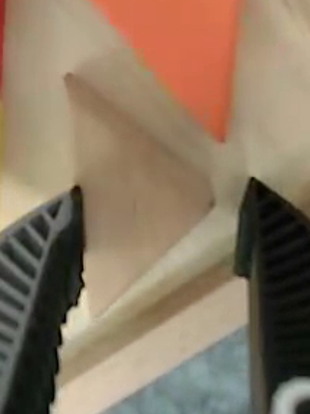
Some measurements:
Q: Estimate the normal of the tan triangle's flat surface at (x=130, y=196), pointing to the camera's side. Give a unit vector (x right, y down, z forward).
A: x=0.04, y=0.39, z=-0.92
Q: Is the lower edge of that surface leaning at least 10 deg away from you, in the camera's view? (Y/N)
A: Y
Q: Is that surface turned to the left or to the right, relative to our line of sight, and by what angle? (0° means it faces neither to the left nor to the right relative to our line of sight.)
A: 0 deg
